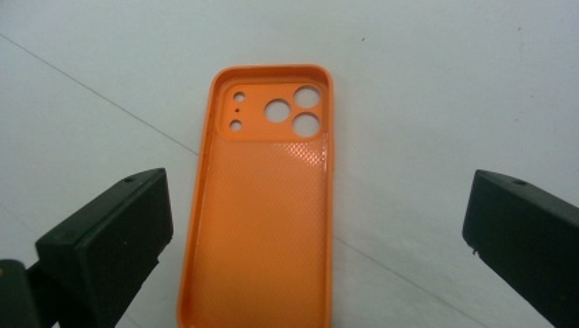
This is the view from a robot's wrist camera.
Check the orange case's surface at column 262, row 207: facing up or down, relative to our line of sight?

Up

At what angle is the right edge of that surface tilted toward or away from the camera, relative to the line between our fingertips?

Toward by 7°

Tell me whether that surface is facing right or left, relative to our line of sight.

Left

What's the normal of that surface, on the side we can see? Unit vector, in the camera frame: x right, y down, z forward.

(-0.11, -0.33, -0.94)

